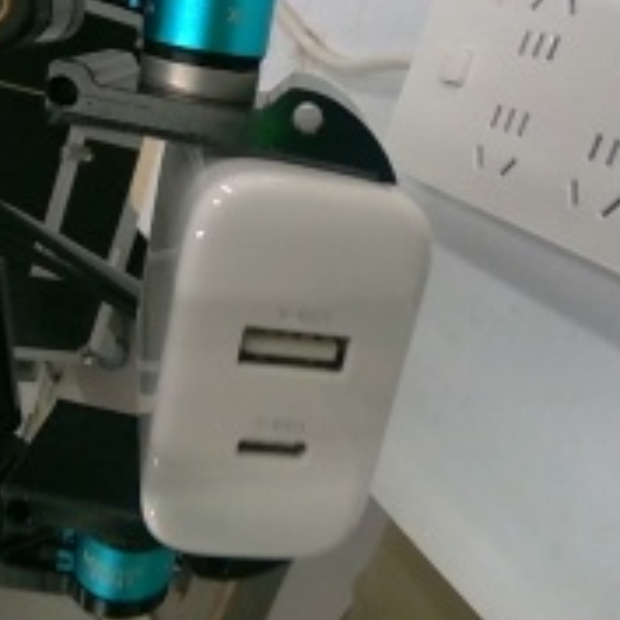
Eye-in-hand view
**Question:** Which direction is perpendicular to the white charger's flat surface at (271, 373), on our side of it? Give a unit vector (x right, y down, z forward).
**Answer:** x=0.20, y=0.39, z=-0.90

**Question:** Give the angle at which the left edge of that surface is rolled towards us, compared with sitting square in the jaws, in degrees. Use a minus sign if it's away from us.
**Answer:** 7

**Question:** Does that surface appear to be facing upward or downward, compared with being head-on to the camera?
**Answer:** downward

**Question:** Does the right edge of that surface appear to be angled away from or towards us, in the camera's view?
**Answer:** away from us

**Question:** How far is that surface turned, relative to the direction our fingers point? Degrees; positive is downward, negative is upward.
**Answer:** 1

